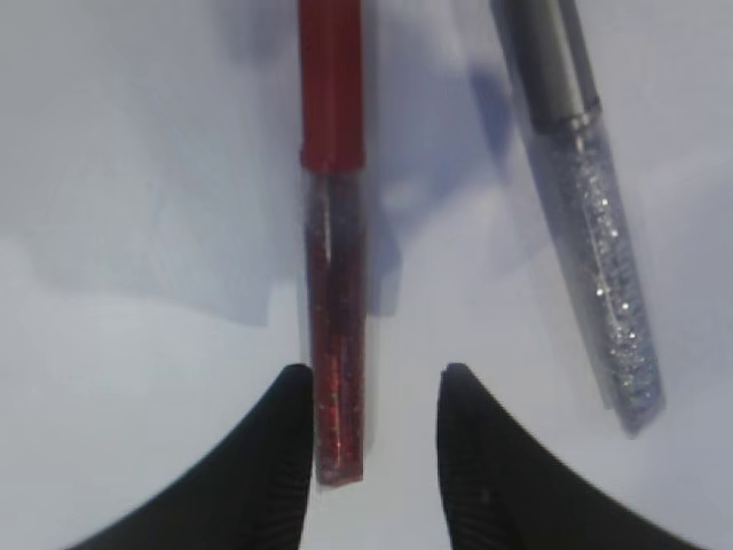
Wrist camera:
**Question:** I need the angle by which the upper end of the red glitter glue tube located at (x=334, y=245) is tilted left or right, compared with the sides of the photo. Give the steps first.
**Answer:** Ends: upper (x=332, y=0); lower (x=337, y=485)
Result: Left by 1 degree

